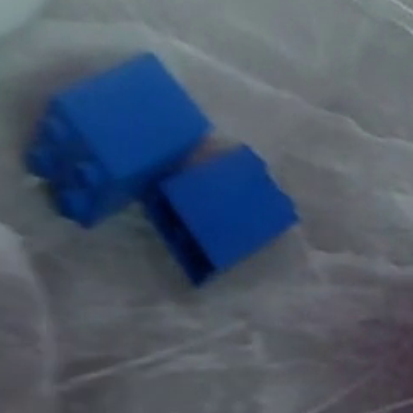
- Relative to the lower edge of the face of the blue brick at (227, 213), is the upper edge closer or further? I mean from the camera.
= further
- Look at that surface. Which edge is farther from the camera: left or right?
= the right edge
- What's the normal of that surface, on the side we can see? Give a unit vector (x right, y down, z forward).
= x=0.43, y=-0.45, z=-0.78
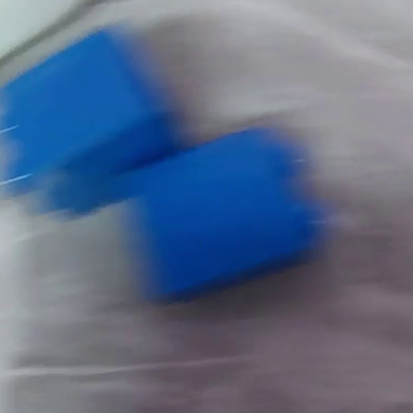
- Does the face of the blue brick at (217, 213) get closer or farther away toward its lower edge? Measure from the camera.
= closer
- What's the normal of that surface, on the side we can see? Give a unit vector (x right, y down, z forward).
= x=-0.18, y=-0.28, z=-0.94
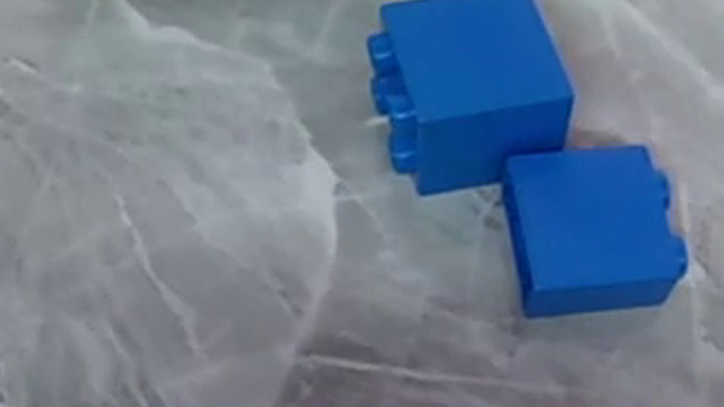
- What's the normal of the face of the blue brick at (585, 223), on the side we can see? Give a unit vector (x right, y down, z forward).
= x=-0.01, y=-0.46, z=-0.89
